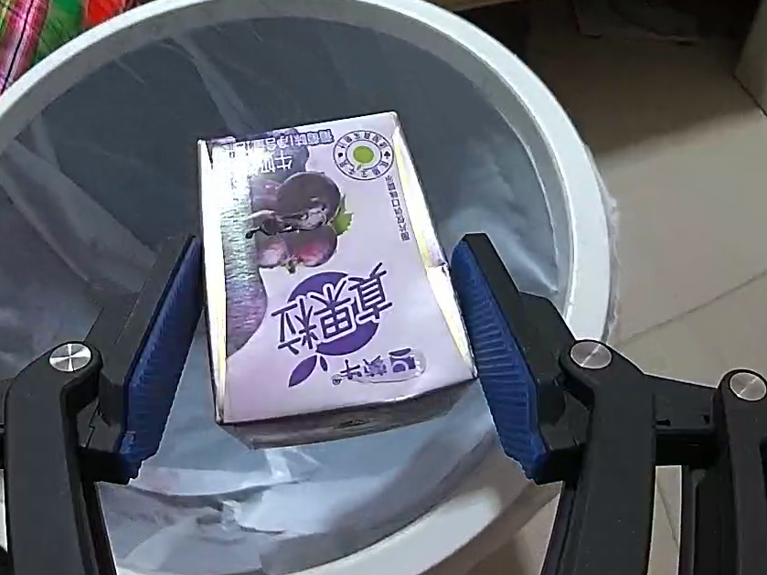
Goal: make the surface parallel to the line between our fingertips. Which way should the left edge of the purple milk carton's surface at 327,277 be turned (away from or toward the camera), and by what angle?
Turn it toward the camera by 2 degrees.
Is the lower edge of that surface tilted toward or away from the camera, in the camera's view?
Toward.
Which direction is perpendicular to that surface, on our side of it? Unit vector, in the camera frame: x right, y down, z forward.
(0.07, -0.40, -0.91)
